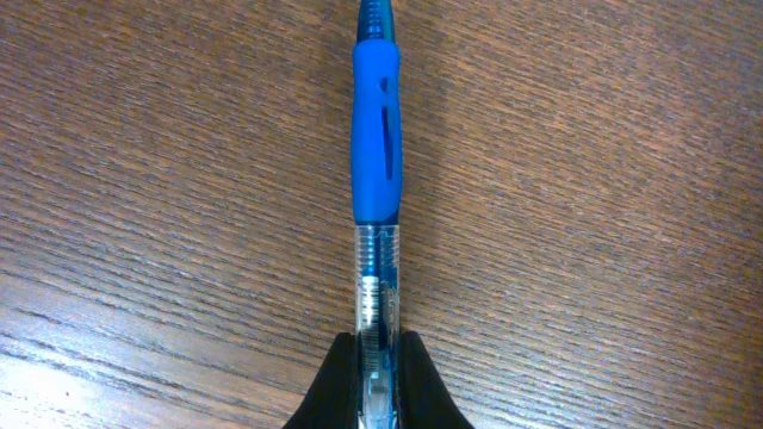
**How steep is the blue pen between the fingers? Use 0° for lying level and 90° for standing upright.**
1°

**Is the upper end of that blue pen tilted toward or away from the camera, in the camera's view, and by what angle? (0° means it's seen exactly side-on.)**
1° toward

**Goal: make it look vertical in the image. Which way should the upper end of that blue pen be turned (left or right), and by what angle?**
0°

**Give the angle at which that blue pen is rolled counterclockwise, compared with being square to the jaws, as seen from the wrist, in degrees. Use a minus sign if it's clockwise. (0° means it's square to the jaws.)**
1

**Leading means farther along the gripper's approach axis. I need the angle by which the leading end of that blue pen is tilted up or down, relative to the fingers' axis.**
65° up

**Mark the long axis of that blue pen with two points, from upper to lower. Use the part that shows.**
[375, 0] and [377, 428]

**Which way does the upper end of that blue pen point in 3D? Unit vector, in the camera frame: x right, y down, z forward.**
[0.00, -1.00, -0.01]

